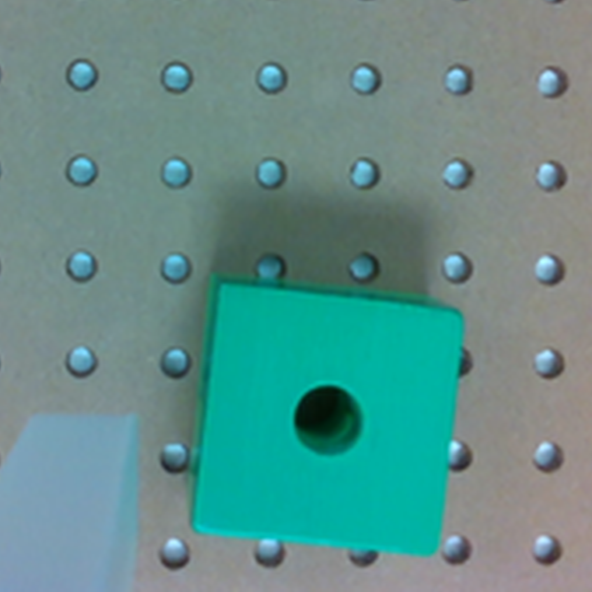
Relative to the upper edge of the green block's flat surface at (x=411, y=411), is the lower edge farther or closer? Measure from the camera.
farther

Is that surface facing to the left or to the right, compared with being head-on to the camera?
right

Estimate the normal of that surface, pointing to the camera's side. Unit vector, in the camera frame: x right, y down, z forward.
x=0.15, y=0.14, z=-0.98

